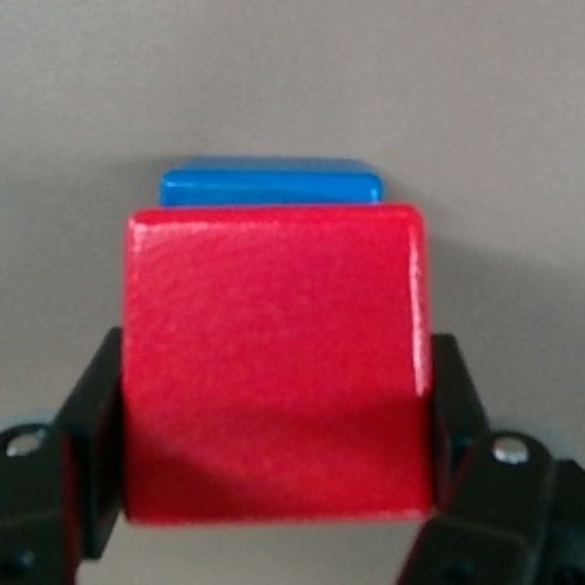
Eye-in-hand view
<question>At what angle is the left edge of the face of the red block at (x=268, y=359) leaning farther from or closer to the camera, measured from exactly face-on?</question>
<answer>2 degrees farther</answer>
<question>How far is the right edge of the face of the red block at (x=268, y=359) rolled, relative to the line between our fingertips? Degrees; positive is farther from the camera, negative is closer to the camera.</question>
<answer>3</answer>
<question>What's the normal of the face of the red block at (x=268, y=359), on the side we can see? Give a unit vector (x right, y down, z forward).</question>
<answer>(-0.01, 0.04, -1.00)</answer>
